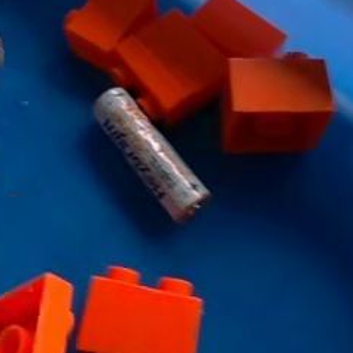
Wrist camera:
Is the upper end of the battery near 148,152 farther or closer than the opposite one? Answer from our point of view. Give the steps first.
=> Ends: upper 103,93; lower 194,213
Axis, lower to upper (right, down, forward): (-0.59, -0.76, 0.27)
Result: farther
